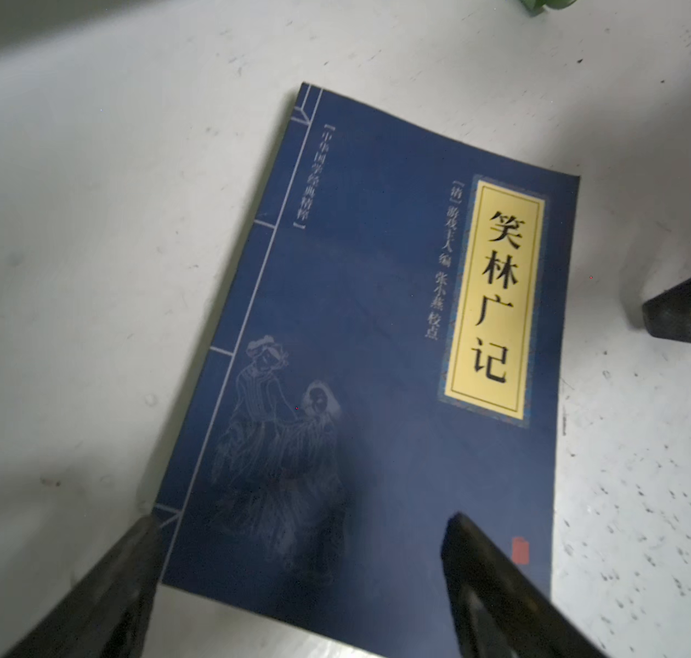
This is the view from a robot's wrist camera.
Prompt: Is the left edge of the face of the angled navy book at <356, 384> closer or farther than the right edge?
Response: closer

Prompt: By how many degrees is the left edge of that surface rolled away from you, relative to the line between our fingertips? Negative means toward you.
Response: -7

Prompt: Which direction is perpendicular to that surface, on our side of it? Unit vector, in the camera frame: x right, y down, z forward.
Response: [0.24, -0.25, -0.94]

